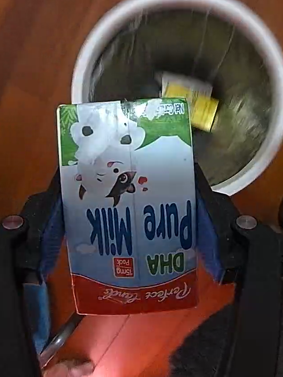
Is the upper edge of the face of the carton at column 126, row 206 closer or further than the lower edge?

closer

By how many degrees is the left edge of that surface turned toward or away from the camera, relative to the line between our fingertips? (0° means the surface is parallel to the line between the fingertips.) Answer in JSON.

{"direction": "away", "degrees": 1}

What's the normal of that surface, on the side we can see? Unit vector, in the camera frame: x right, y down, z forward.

[0.04, 0.12, -0.99]

